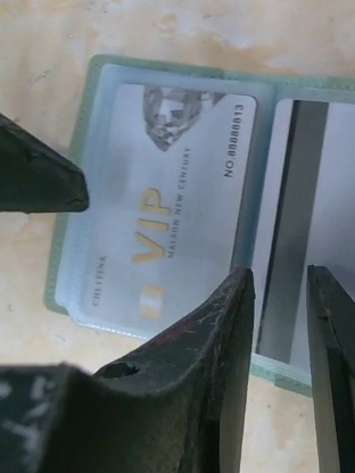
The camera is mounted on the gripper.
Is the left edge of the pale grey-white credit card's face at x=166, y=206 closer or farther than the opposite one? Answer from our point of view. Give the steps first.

Normal (right, down, forward): (-0.48, 0.00, -0.88)
Result: Farther.

